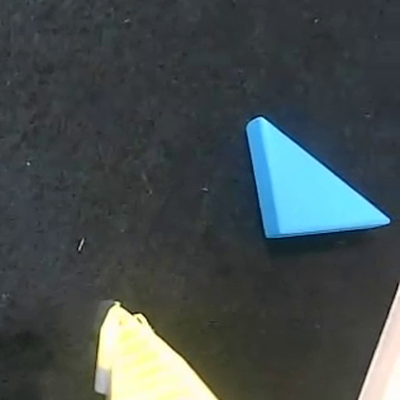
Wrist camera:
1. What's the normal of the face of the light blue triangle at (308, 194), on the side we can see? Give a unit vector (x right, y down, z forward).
x=0.40, y=-0.17, z=-0.90
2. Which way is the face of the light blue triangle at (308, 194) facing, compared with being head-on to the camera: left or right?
right
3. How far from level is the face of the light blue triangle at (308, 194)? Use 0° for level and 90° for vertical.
2°
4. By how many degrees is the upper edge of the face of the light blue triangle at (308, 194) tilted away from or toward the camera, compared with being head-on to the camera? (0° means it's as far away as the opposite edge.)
away by 12°
